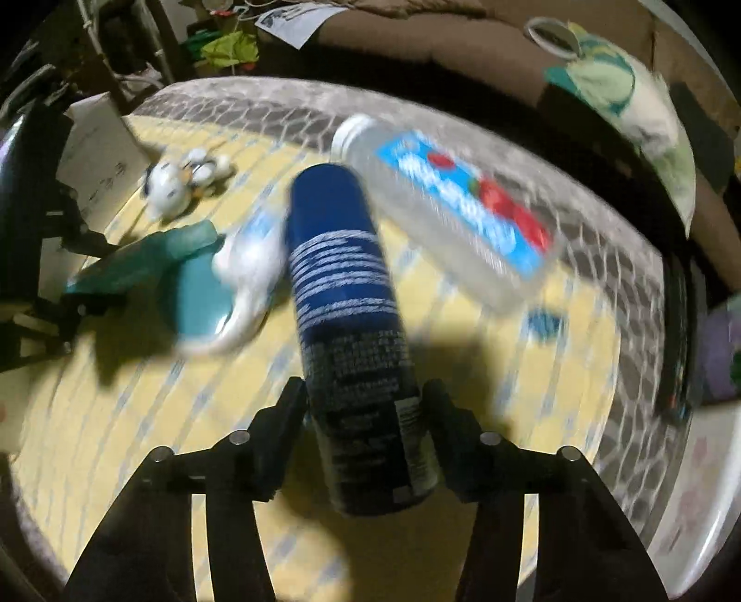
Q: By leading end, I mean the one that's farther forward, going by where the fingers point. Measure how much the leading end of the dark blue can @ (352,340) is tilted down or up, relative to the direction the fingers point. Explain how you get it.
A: Ends: upper (319,164); lower (389,513)
Axis, lower to upper (right, down, forward): (-0.21, -0.88, 0.43)
Fingers: (-0.03, -0.23, 0.97)
Result: 50° up
